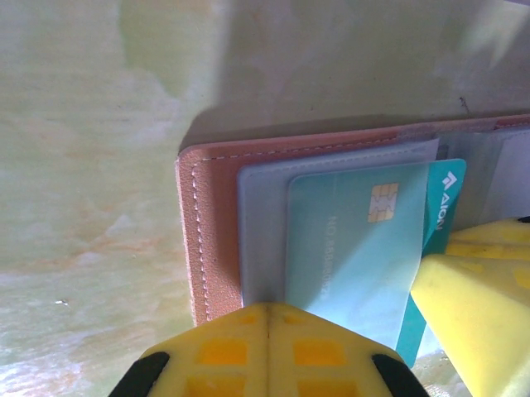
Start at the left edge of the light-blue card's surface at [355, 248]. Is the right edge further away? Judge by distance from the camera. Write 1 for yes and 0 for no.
1
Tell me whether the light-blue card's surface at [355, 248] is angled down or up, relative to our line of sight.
down
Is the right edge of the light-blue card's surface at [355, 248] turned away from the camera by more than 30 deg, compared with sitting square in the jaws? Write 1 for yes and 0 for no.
0
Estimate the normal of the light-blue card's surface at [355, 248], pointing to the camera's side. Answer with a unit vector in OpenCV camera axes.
(0.27, 0.36, -0.89)
